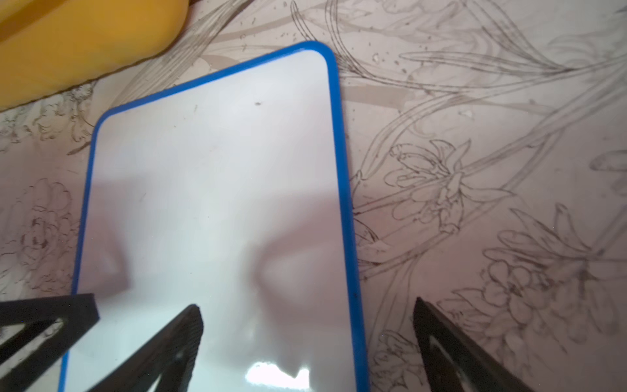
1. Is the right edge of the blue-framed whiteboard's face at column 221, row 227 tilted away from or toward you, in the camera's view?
toward
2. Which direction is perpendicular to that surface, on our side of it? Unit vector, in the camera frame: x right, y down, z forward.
x=-0.29, y=-0.16, z=-0.94
